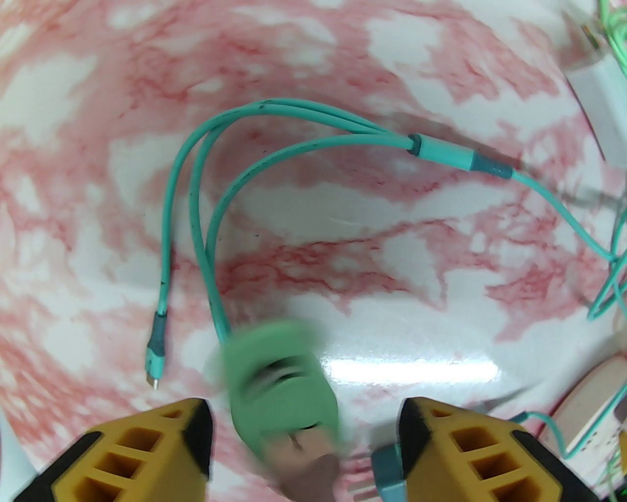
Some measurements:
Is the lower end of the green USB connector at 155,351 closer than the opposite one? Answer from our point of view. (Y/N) N
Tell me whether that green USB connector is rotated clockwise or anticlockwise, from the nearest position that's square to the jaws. clockwise
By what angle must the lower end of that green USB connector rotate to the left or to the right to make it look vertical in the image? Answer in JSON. {"turn": "right", "degrees": 5}
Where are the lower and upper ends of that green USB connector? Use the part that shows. 153,389 and 159,312
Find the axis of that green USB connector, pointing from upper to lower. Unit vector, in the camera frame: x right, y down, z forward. x=-0.28, y=0.94, z=0.17
